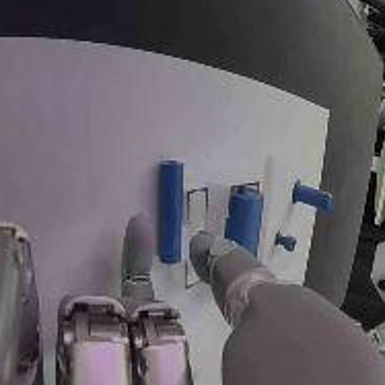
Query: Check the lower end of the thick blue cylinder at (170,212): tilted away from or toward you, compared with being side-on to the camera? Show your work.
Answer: Ends: lower (169,262); upper (171,161)
Axis, upper to lower (right, down, forward): (-0.04, 0.99, 0.16)
Result: Away from me
